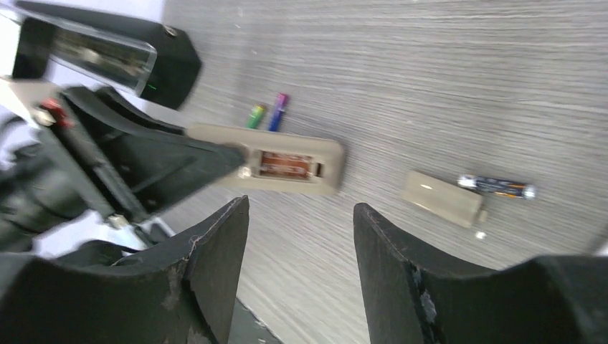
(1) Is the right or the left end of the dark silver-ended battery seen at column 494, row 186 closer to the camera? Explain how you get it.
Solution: Ends: left column 458, row 179; right column 536, row 194
Axis, right to left (right, down, forward): x=-0.73, y=-0.18, z=0.66
Result: Right.
